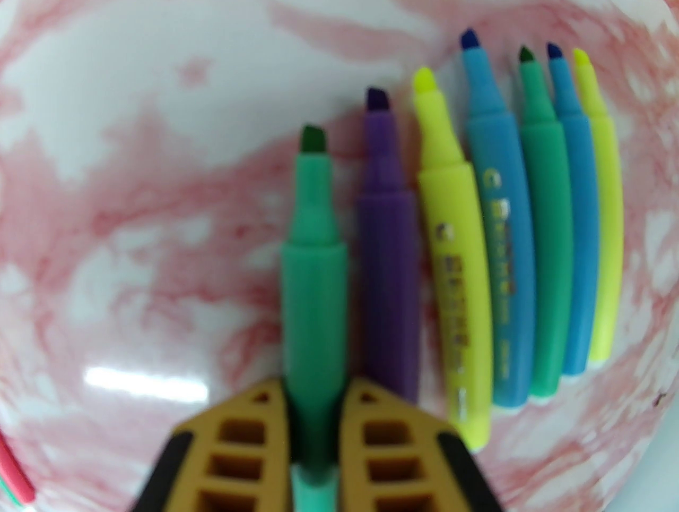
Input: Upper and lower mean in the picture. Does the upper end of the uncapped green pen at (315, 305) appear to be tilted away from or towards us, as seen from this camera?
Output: Towards
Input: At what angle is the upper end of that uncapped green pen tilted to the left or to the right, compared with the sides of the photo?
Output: 0 deg
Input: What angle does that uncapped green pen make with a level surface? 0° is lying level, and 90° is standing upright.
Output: 3 deg
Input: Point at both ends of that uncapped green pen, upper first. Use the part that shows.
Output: (314, 125) and (316, 478)
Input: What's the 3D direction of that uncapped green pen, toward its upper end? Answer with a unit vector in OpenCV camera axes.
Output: [0.01, -0.99, -0.15]
